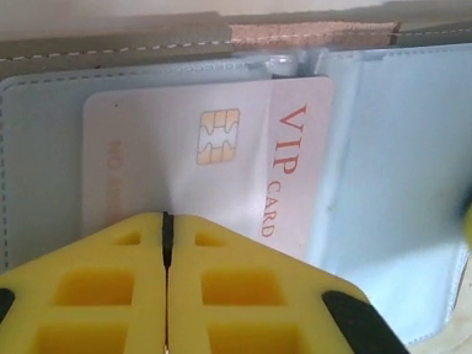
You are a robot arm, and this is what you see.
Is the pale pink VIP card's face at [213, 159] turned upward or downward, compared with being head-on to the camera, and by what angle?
down by 29°
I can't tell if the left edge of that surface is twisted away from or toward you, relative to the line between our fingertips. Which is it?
toward
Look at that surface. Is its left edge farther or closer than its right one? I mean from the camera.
closer
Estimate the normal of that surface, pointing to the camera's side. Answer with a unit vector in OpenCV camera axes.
(0.49, 0.46, -0.74)
